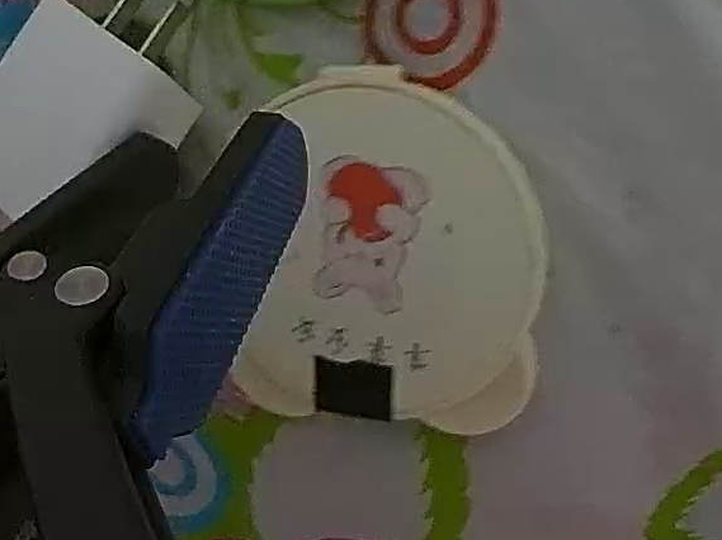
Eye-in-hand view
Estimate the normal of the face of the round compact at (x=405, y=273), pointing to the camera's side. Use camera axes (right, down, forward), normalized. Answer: [-0.29, 0.17, -0.94]
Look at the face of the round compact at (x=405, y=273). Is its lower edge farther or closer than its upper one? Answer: farther
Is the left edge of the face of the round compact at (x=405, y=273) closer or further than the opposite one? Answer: further
